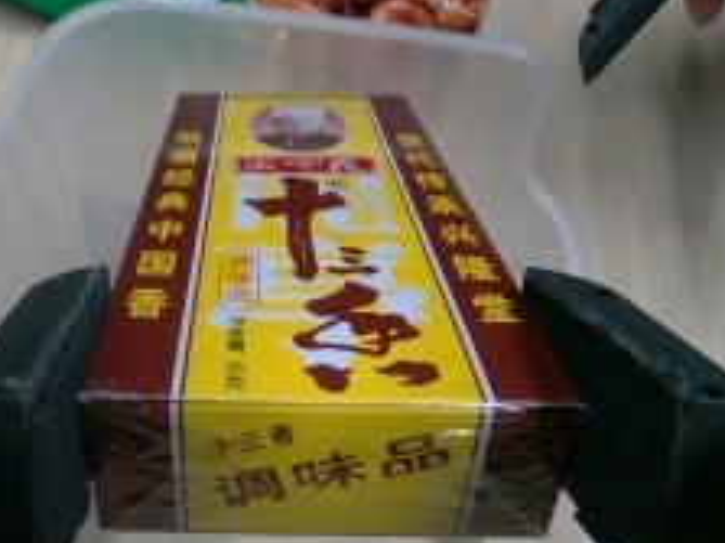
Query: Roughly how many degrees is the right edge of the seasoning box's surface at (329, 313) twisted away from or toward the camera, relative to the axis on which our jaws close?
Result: away by 1°
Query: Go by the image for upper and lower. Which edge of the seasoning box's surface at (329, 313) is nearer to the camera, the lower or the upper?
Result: lower
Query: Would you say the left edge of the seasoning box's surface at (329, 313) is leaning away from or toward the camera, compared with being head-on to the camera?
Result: toward
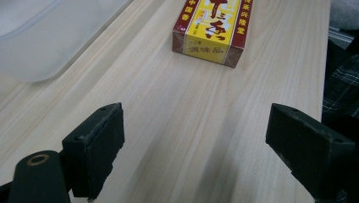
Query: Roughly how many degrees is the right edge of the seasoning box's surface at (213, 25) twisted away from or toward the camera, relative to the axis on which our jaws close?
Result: away by 2°
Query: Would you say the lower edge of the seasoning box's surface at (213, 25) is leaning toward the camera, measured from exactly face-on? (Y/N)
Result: Y
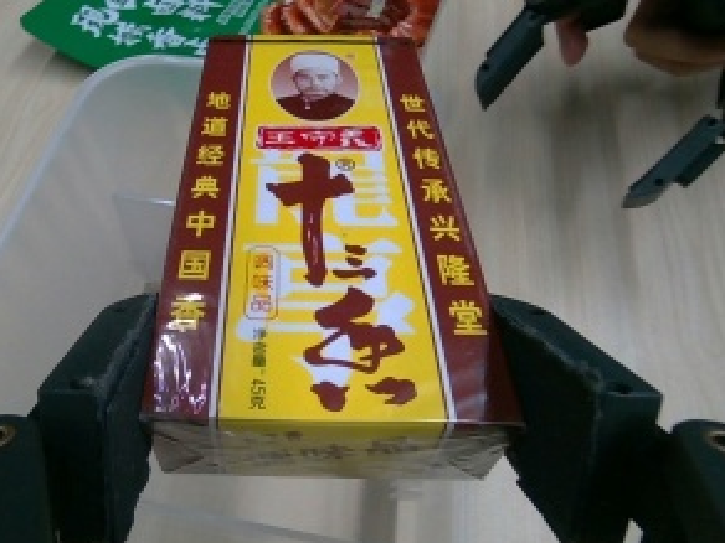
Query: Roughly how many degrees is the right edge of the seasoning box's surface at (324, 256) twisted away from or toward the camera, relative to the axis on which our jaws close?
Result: 0°
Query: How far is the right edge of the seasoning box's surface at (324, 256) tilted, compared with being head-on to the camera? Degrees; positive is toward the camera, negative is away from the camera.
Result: -6
